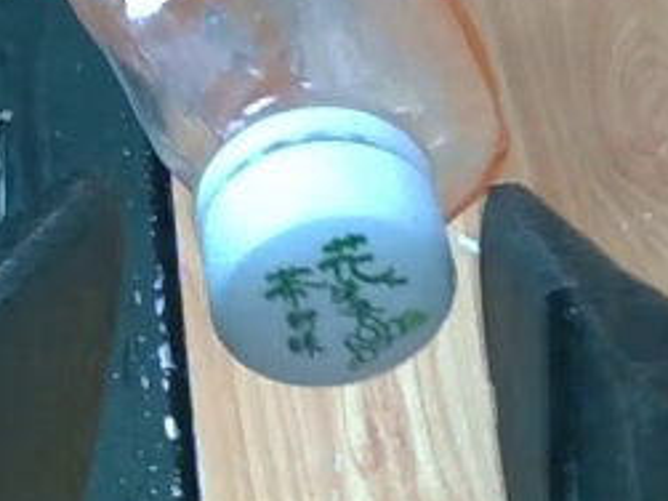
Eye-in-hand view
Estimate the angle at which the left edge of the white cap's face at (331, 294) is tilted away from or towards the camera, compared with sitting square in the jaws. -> 7° towards.
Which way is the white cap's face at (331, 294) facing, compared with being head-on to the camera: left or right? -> Right.
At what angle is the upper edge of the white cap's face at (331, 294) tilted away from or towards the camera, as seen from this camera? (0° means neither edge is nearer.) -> 39° towards.
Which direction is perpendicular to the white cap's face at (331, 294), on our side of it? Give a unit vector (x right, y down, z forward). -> (0.11, 0.60, -0.79)
